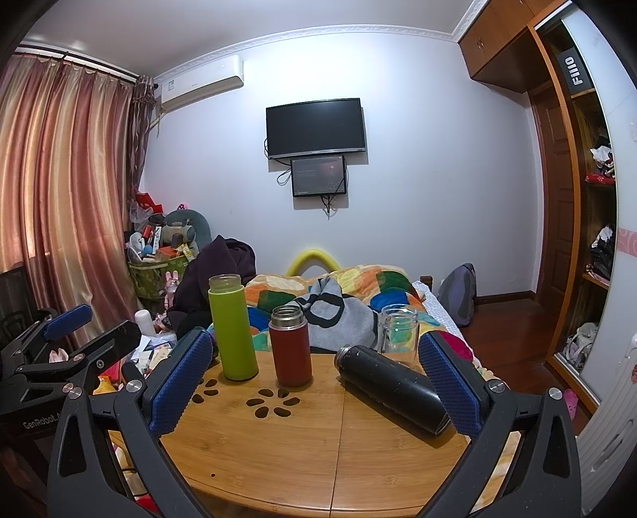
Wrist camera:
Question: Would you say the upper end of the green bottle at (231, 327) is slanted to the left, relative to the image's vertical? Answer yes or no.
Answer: Yes.

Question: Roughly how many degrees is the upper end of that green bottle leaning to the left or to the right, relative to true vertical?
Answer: Left by 2 degrees.

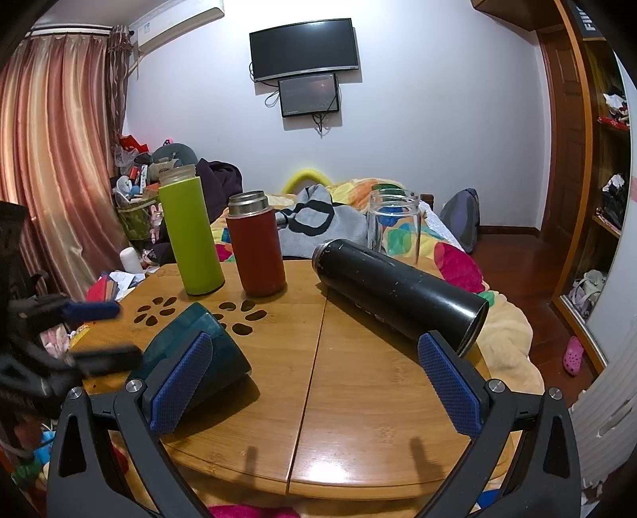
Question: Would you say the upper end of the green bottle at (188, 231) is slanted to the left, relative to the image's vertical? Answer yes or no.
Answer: Yes.

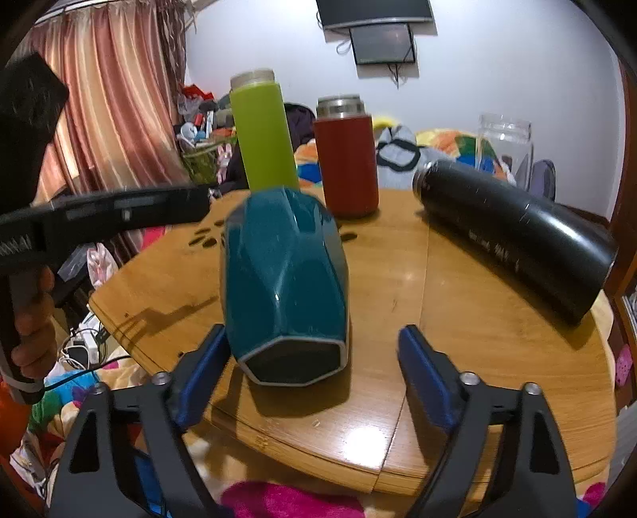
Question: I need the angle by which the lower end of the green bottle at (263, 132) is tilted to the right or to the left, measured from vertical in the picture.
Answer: Right by 13 degrees.

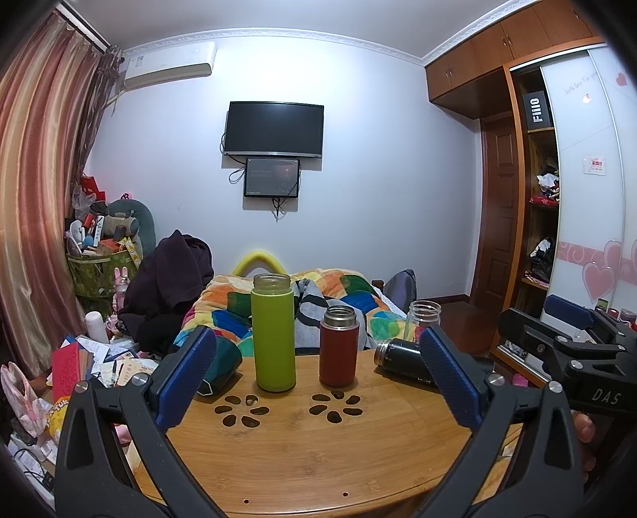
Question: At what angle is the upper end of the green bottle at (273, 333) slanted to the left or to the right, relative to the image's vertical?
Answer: Left by 1 degree.

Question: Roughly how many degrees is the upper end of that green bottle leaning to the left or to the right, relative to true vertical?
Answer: Right by 1 degree.

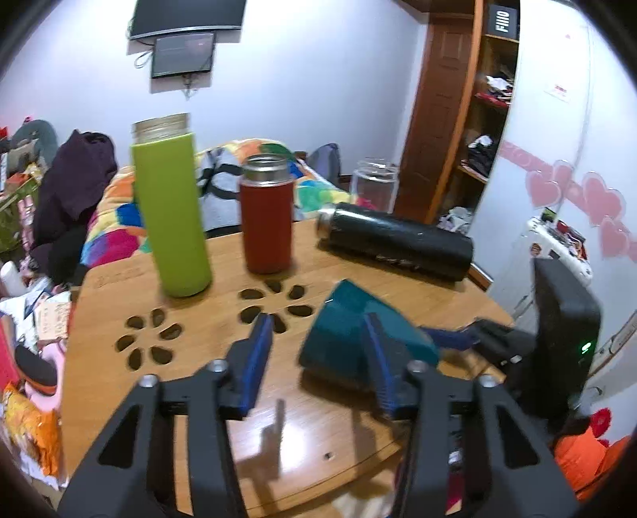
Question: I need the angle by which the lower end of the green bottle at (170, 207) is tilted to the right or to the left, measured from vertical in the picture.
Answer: Right by 9 degrees.

